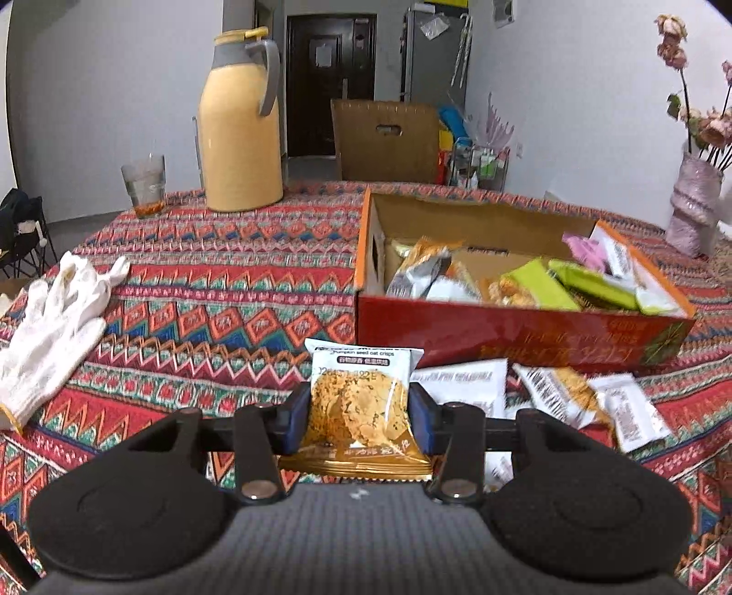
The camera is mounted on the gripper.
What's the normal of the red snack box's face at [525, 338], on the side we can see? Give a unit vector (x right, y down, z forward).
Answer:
(-0.05, 0.63, -0.77)
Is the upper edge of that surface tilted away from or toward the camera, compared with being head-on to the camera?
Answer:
toward
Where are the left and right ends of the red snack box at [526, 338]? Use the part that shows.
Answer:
[354, 322] and [693, 350]
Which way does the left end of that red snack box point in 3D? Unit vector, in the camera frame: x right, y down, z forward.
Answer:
(-0.99, -0.10, -0.02)
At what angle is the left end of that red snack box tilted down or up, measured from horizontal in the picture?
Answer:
5° up
